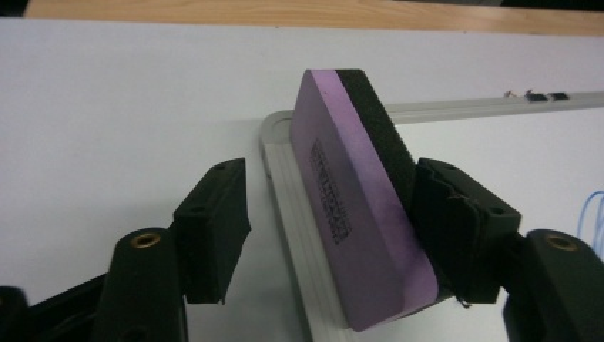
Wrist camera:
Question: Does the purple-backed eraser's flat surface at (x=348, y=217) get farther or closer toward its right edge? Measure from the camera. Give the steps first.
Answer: Normal (right, down, forward): (-0.93, 0.09, -0.36)
Result: closer

